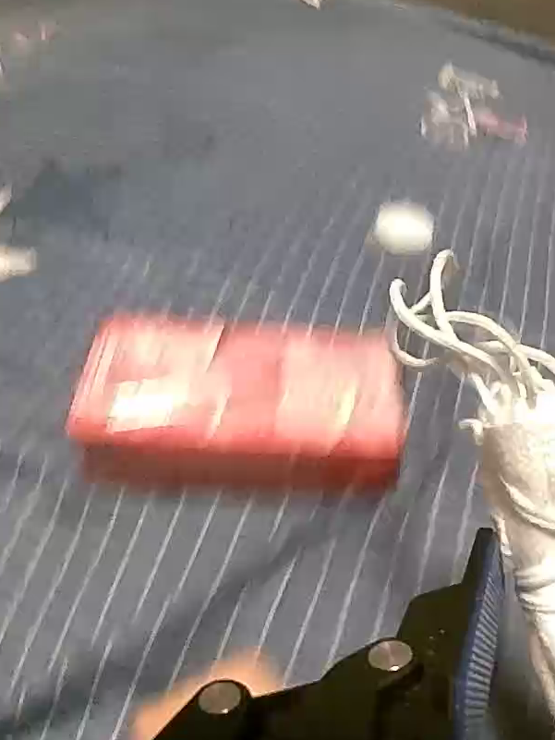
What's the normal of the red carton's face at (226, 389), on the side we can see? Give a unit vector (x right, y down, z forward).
[0.03, -0.61, -0.79]
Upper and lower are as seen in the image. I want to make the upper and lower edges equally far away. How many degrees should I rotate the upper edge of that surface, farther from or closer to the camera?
Turn it closer to the camera by 36 deg.
